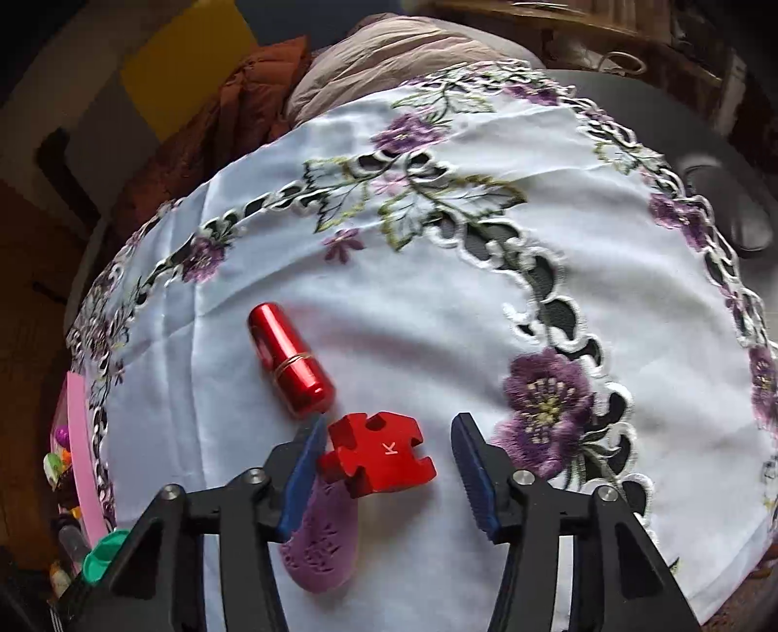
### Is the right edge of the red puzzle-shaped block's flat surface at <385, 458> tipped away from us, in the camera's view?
yes

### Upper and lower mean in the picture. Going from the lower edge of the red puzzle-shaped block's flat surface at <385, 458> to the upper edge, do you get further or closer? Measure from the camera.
further

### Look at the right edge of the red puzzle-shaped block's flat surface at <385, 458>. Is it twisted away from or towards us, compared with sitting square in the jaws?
away

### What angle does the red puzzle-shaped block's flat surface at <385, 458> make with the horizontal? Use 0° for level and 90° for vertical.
49°

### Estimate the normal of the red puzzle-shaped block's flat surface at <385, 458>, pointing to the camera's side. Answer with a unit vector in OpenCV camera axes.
x=0.51, y=-0.59, z=-0.62

